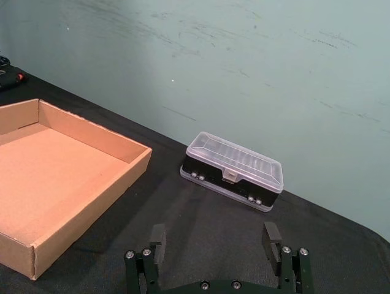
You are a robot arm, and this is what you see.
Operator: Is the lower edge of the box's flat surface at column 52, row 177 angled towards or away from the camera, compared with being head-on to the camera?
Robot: Towards.
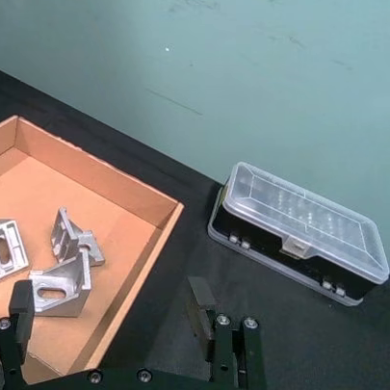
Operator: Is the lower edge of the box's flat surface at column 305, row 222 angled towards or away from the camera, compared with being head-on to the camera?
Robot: Towards.
